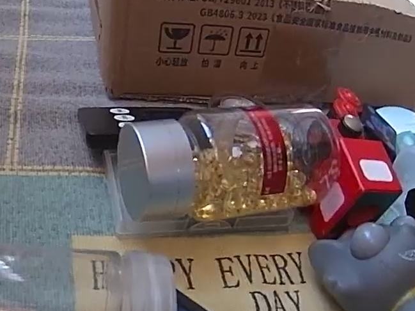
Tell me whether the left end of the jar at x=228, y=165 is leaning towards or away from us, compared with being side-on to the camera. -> Towards.
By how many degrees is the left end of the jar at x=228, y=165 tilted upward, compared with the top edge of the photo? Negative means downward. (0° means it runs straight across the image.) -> -7
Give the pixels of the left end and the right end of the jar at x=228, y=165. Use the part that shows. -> x=118, y=179 and x=337, y=151
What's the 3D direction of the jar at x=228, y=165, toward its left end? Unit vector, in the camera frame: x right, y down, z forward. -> [-0.91, 0.11, -0.39]
